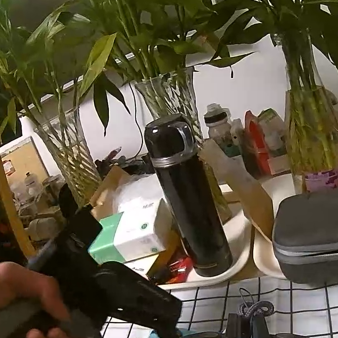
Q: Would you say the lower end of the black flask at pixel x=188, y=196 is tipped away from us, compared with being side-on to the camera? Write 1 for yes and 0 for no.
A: 1
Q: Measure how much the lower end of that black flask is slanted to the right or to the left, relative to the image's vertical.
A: 20 degrees right
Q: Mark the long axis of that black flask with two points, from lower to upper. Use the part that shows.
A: x=218, y=274 and x=160, y=118
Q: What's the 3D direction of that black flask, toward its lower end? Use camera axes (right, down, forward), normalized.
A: [0.34, 0.87, 0.35]
